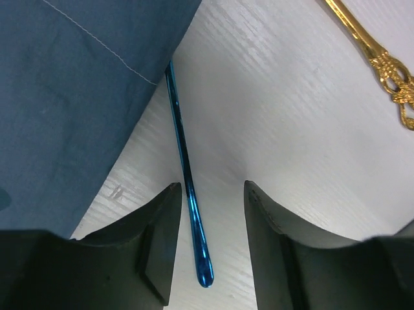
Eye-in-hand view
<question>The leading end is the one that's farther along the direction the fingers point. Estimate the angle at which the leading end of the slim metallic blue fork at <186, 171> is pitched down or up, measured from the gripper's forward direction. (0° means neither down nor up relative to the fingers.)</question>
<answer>63 degrees up</answer>
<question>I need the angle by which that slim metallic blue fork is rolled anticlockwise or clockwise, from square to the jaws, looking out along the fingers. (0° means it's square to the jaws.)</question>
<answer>7 degrees anticlockwise</answer>
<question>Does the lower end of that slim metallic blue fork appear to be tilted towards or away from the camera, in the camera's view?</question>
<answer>away</answer>
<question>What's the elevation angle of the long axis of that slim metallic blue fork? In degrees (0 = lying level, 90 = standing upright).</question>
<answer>1 degree</answer>
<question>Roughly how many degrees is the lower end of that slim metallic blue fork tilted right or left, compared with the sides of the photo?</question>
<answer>10 degrees right</answer>
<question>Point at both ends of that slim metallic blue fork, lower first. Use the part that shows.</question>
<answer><207, 287> and <167, 60></answer>
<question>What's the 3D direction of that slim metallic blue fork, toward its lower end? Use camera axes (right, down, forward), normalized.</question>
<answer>(0.13, 0.92, 0.37)</answer>
